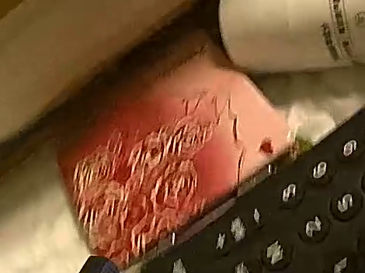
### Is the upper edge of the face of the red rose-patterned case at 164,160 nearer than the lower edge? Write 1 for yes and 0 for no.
0

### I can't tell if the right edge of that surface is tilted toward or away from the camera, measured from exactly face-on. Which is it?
Toward.

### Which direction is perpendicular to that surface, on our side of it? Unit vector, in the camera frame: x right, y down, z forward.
x=-0.45, y=-0.42, z=-0.79

